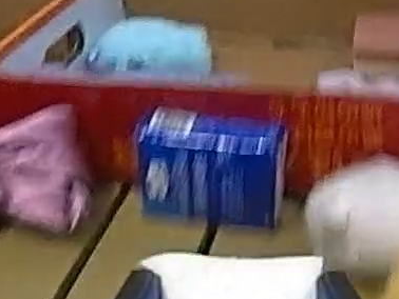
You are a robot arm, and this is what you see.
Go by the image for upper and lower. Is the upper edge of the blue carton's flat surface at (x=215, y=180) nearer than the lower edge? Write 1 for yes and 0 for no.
1
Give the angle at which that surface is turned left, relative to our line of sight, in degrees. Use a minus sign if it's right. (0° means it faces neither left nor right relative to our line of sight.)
17
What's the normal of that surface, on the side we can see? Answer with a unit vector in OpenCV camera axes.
x=-0.26, y=0.47, z=-0.84
